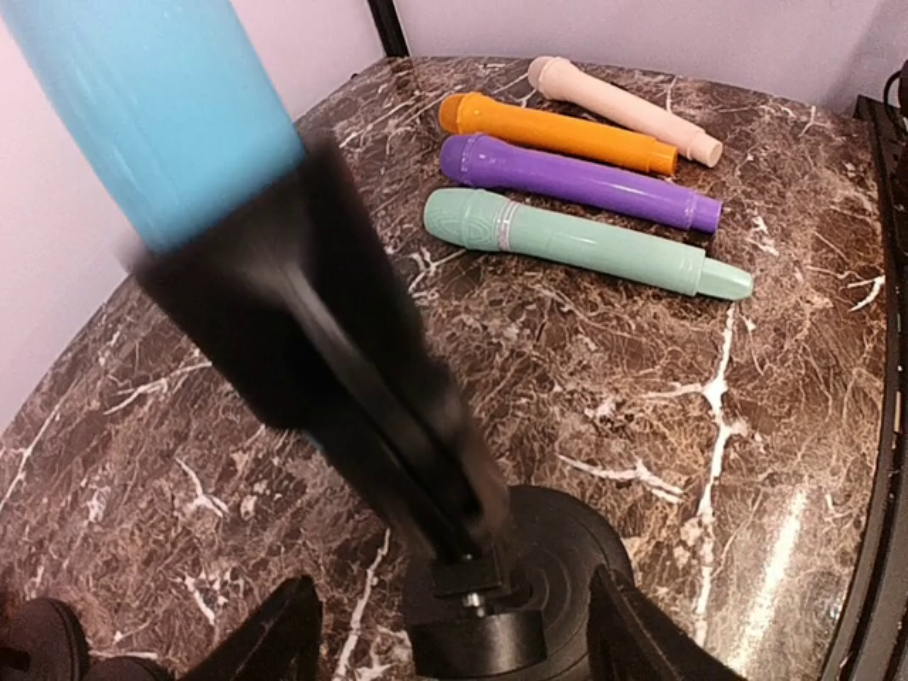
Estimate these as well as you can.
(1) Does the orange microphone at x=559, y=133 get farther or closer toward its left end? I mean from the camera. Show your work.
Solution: Ends: left x=440, y=108; right x=676, y=166
Axis, right to left (right, down, forward): x=-0.84, y=-0.38, z=0.40
Result: farther
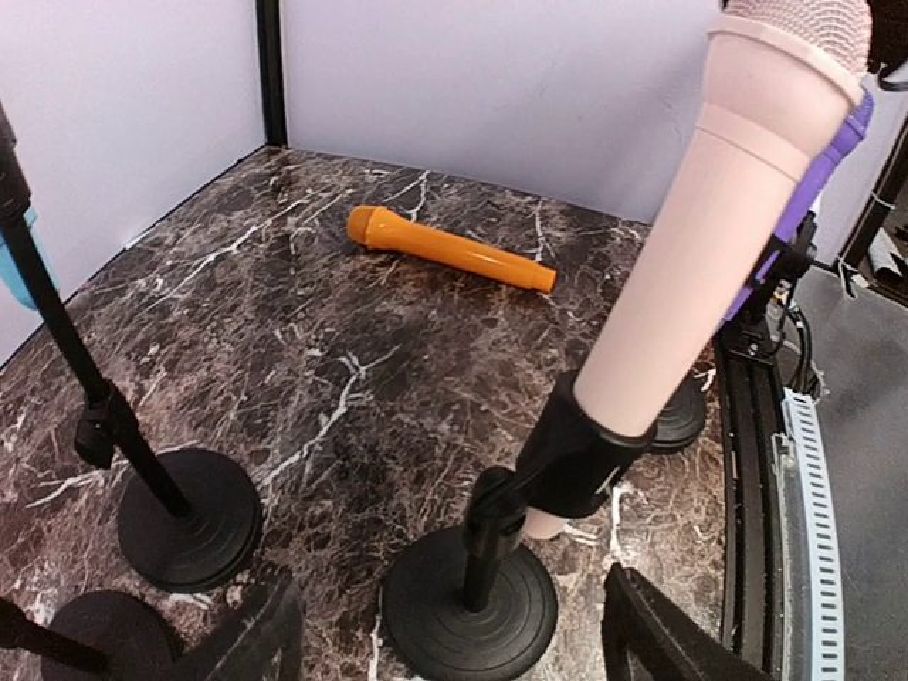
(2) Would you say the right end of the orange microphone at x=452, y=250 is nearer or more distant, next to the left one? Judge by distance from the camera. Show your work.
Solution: Ends: right x=554, y=283; left x=348, y=220
Axis, left to right (right, down, forward): x=0.94, y=0.32, z=-0.10
Result: nearer
